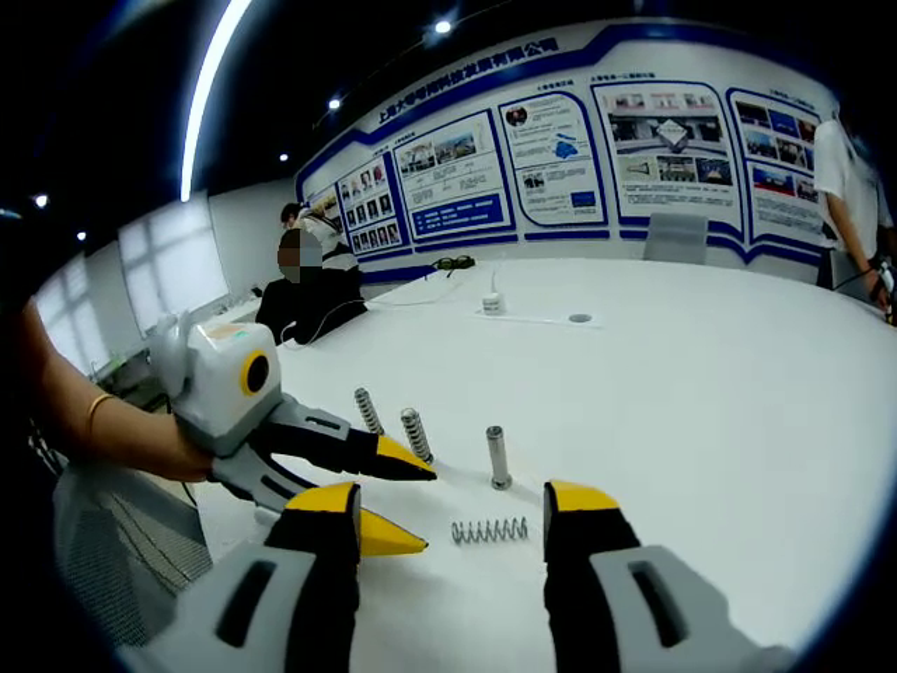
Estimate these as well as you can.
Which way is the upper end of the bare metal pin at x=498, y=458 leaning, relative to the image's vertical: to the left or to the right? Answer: To the left
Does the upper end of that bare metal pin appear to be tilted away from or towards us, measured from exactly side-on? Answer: Towards us
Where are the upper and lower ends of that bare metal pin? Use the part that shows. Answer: x=493, y=426 and x=503, y=489
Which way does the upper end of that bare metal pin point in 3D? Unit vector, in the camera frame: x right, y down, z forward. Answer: x=-0.20, y=-0.91, z=-0.36
